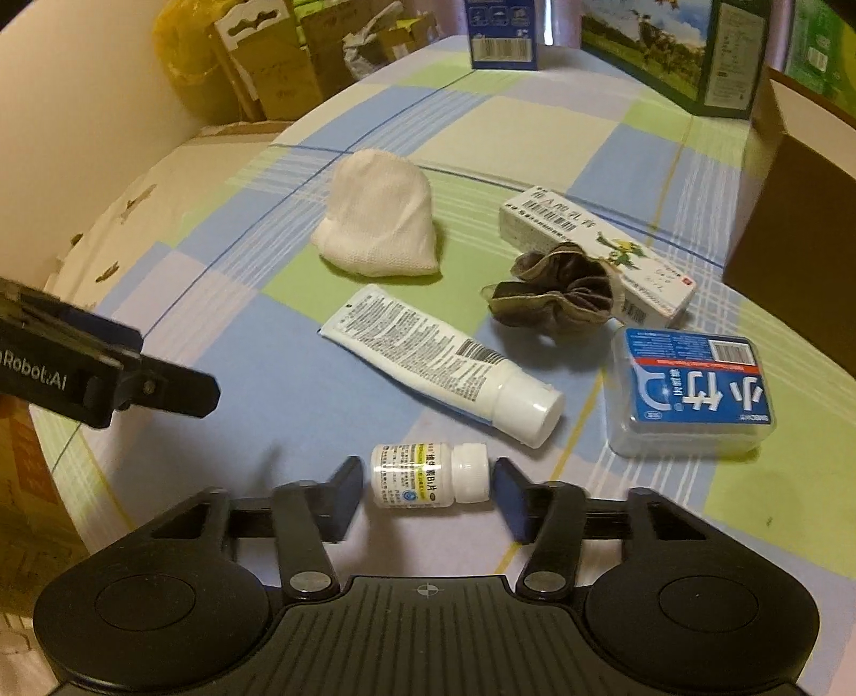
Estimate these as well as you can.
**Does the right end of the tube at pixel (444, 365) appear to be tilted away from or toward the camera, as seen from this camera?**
Toward.

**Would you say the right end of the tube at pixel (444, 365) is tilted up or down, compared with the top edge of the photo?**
Down.

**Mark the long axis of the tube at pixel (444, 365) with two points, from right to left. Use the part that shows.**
(553, 428) and (334, 302)

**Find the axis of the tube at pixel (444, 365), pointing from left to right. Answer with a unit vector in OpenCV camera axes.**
x=0.68, y=0.38, z=-0.63

